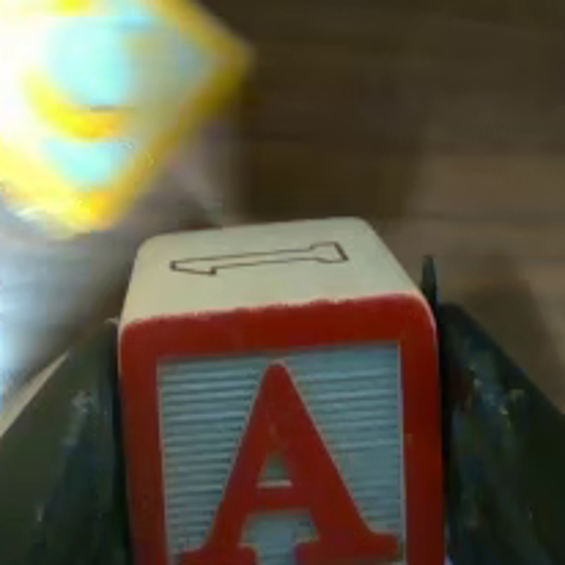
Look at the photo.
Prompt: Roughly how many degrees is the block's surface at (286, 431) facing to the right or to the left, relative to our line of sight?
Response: 6 degrees right

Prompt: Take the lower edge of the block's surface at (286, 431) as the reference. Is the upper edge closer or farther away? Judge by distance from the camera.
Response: Closer

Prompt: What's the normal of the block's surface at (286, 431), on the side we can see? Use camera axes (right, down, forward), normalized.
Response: (0.10, 0.18, -0.98)

